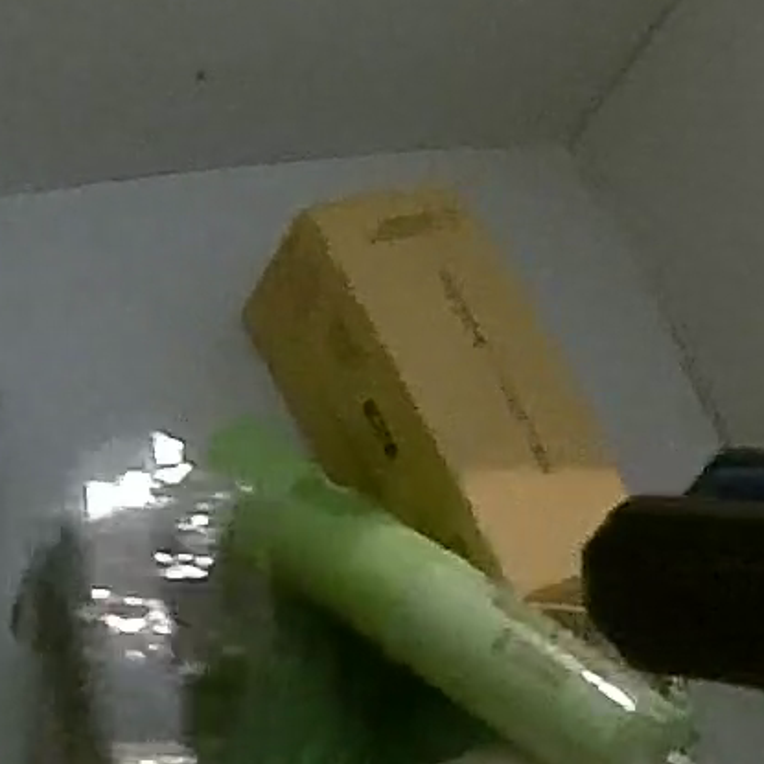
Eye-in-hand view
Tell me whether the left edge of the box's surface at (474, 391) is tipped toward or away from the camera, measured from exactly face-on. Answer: toward the camera
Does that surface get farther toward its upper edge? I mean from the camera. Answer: yes
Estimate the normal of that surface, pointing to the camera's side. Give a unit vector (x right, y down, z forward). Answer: x=0.34, y=-0.50, z=-0.80
